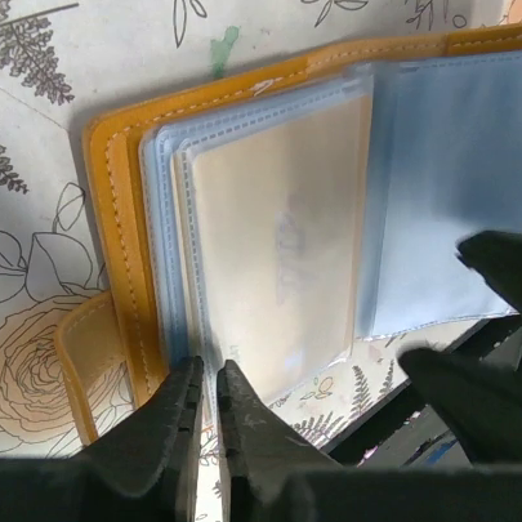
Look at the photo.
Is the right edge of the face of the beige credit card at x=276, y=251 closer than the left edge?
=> nope
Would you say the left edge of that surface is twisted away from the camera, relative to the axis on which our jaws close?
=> nope
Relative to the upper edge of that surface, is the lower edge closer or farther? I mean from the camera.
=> farther
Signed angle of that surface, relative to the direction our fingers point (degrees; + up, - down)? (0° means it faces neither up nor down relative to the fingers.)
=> 17
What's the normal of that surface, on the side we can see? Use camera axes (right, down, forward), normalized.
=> [0.66, 0.39, -0.65]
